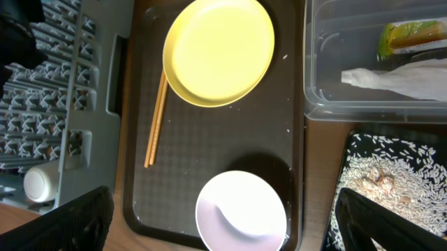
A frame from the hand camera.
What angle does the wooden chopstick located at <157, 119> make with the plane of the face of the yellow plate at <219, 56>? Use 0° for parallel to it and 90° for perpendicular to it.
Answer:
0 degrees
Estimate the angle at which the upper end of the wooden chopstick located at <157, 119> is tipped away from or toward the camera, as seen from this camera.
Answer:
toward by 1 degree
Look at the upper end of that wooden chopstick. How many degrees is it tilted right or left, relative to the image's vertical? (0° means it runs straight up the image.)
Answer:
right by 10 degrees
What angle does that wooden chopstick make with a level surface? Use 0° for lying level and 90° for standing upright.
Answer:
1 degree
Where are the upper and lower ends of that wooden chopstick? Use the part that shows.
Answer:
<166, 71> and <148, 167>
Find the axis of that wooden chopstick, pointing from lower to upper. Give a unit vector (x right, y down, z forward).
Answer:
x=0.17, y=-0.98, z=0.00
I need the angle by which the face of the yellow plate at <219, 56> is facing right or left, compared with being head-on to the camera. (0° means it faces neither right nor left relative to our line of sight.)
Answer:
left by 23 degrees
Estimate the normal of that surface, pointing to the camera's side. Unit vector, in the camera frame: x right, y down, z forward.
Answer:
x=-0.35, y=-0.07, z=-0.93
